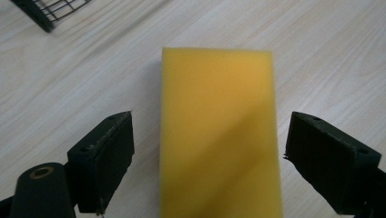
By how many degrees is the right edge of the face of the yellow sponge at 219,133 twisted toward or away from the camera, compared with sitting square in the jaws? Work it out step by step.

Normal (right, down, forward): [0.06, -0.14, -0.99]
Line between the fingertips: [1.00, 0.00, 0.00]
Result: away from the camera by 4 degrees

